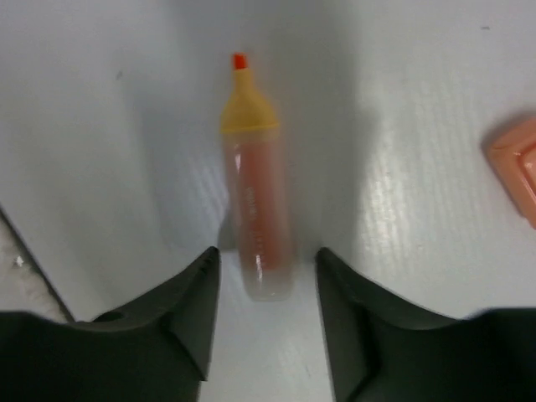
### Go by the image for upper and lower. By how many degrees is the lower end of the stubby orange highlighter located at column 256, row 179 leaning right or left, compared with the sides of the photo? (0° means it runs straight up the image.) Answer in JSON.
{"direction": "right", "degrees": 7}

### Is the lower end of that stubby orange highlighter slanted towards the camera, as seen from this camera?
No.

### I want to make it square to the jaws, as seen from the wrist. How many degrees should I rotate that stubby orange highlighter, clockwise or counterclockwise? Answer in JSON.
{"turn": "clockwise", "degrees": 6}

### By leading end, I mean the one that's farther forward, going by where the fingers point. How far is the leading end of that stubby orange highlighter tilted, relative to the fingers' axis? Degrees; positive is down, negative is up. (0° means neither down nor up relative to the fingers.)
-61

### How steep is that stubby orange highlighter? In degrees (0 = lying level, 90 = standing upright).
2°.

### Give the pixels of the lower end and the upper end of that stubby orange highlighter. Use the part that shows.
column 271, row 299 and column 240, row 53

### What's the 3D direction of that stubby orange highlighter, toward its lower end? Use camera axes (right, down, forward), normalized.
x=0.11, y=0.94, z=0.32

